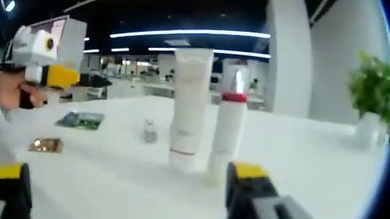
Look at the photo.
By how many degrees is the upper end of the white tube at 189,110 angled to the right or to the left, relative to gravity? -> To the left by 1°
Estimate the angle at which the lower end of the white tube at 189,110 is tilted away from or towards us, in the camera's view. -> Away from us by 7°
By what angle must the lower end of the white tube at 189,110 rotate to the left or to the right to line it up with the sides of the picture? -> Turn it to the right by 6°
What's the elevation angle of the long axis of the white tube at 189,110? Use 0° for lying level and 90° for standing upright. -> 86°
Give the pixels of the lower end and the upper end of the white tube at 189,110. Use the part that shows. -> 179,171 and 193,48
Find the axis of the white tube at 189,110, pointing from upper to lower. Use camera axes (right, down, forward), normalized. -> [-0.10, 0.99, 0.10]
